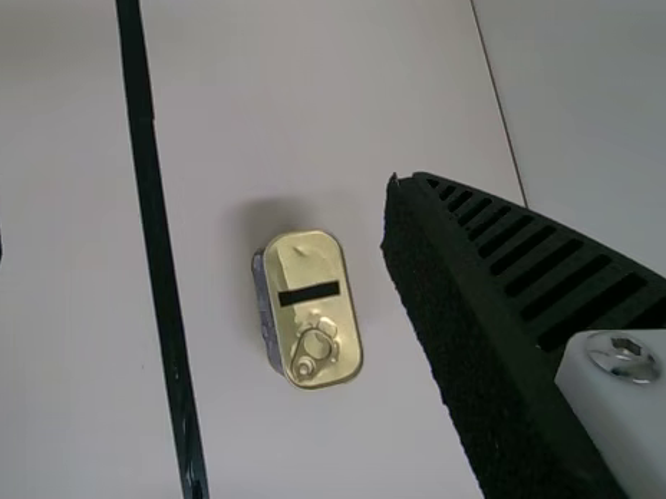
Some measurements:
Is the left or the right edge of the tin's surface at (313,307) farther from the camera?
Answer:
Right
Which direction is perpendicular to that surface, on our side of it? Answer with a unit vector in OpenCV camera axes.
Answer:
[0.35, -0.09, -0.93]
